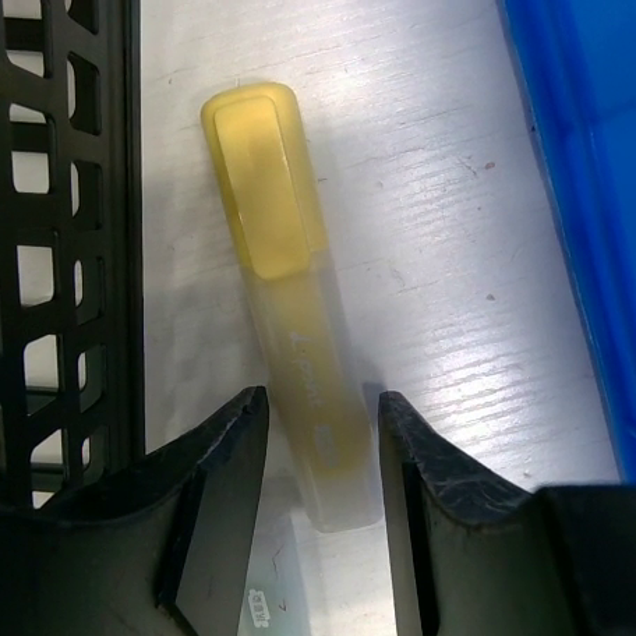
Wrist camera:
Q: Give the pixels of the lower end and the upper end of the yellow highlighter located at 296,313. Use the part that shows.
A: 348,529 and 242,87
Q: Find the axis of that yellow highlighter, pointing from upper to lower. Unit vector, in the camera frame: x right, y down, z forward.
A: (0.21, 0.95, 0.25)
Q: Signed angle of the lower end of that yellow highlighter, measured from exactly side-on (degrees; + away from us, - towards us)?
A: 16
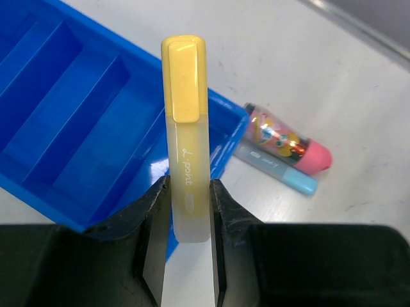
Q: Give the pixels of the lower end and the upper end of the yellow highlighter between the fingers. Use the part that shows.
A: 192,242 and 184,35
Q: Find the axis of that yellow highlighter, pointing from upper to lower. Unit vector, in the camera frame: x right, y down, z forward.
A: (0.02, 0.95, 0.30)
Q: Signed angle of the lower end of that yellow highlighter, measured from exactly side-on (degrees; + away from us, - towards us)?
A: 17
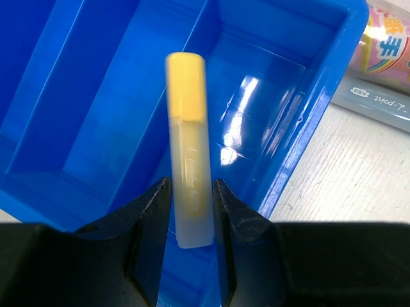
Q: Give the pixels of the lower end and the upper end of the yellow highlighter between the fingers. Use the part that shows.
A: 195,248 and 185,52
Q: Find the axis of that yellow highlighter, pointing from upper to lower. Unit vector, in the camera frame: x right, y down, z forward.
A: (0.04, 0.99, 0.09)
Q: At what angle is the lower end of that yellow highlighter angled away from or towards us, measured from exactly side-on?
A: Away by 5°
